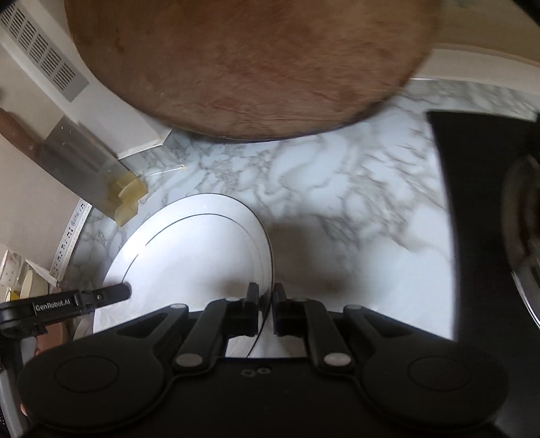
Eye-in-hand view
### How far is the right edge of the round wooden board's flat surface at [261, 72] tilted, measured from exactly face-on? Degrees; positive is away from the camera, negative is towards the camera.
-9

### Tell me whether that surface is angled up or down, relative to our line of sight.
Down.

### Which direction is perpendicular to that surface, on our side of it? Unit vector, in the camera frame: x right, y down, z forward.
x=-0.12, y=0.89, z=-0.43

